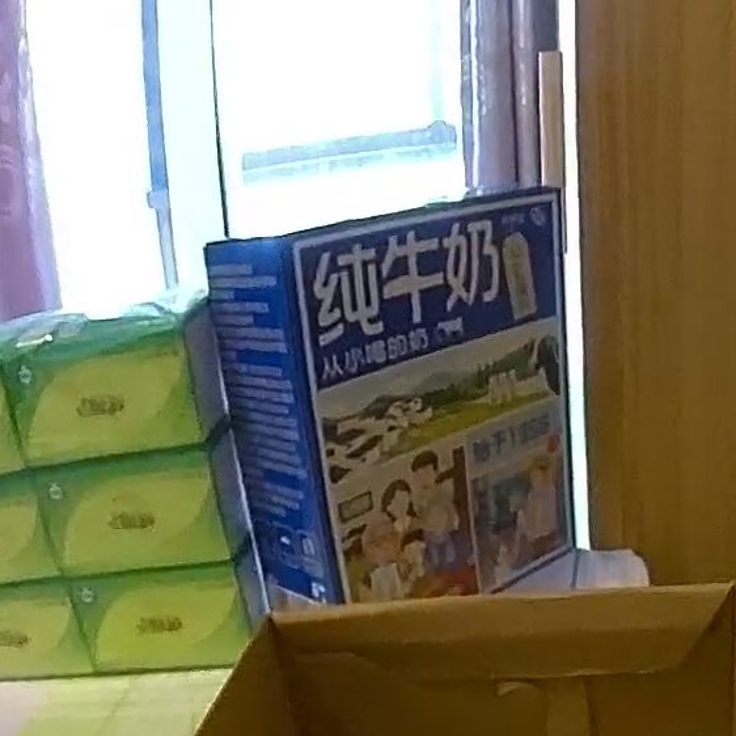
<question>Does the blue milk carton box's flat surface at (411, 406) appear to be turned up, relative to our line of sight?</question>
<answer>No</answer>
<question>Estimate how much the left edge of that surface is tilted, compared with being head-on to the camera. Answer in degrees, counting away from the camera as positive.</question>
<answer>-41</answer>
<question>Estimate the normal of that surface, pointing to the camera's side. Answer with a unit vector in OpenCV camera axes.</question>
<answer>x=0.62, y=0.10, z=-0.78</answer>
